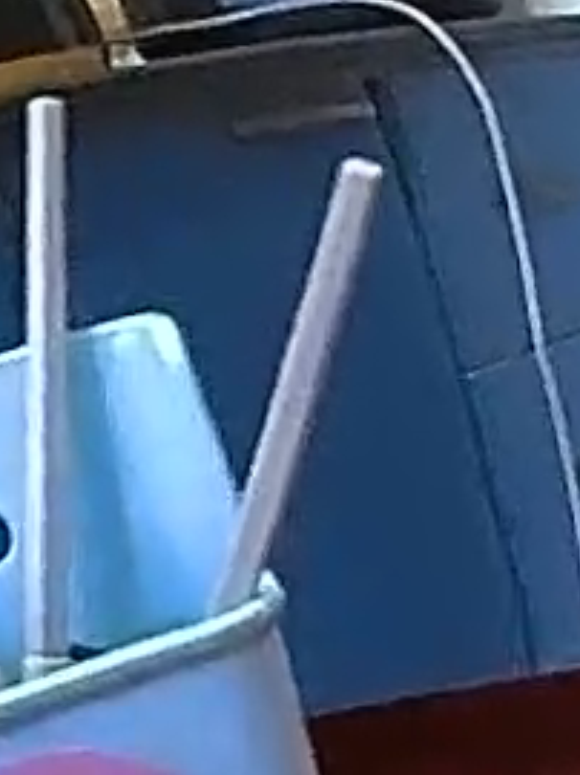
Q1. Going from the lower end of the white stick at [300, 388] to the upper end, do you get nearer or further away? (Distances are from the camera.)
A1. Nearer

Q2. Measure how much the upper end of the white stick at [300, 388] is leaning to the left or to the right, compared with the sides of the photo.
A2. 17° right

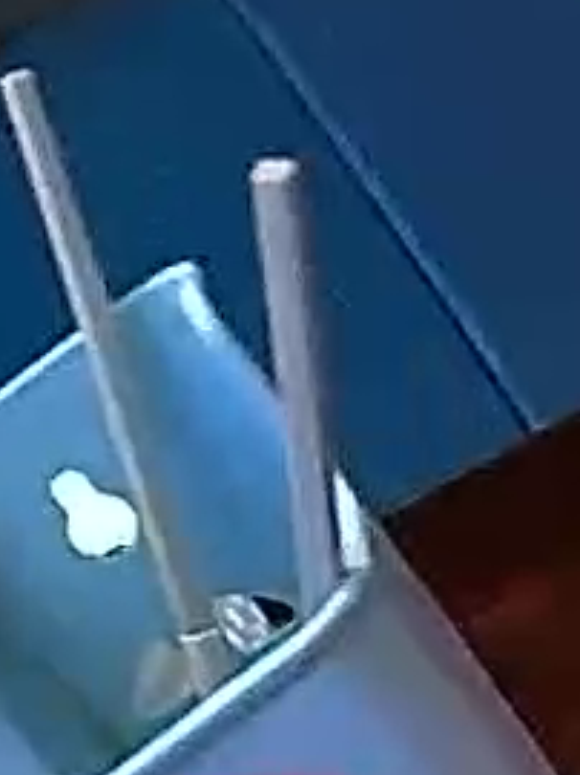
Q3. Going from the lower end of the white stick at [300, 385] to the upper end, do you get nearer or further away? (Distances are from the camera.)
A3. Nearer

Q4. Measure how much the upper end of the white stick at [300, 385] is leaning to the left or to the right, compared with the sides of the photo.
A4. 7° left

